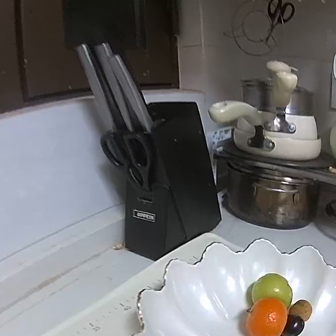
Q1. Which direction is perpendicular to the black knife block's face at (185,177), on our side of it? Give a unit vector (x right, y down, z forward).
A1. [0.77, 0.12, -0.62]

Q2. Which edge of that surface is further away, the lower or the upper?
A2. the lower edge

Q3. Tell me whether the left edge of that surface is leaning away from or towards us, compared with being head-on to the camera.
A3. towards us

